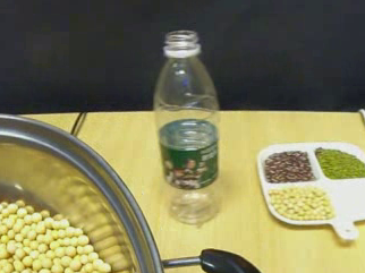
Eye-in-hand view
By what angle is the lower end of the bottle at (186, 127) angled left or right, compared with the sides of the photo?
right by 4 degrees
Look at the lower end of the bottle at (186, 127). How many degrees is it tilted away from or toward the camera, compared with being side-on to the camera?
away by 23 degrees
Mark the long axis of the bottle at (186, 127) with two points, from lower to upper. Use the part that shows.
(194, 224) and (179, 30)
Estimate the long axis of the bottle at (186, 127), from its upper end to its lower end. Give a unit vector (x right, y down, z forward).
x=0.07, y=0.92, z=0.38
